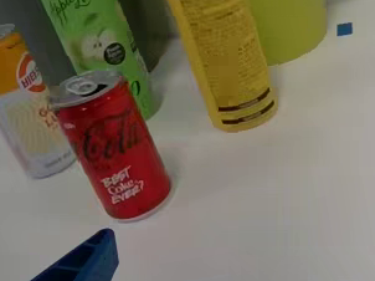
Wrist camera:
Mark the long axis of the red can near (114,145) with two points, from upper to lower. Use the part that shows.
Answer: (83,73) and (144,215)
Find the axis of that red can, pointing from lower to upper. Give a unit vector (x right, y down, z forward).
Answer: [-0.31, -0.85, -0.43]
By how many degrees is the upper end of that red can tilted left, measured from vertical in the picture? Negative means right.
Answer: 23
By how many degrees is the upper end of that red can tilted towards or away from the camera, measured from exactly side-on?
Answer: 24° towards
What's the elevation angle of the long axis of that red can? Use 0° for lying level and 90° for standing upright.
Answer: 86°
